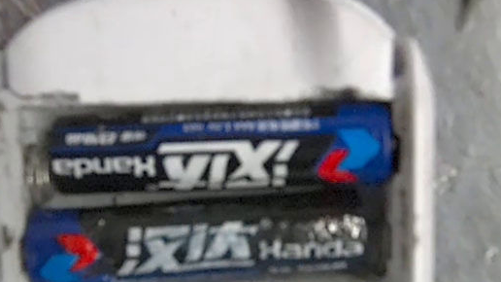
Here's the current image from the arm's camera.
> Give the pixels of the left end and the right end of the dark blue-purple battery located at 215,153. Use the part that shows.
35,160 and 395,145
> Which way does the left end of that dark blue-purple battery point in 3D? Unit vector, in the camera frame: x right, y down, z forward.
x=-1.00, y=0.04, z=-0.03
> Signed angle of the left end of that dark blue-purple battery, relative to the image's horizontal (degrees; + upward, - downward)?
-2
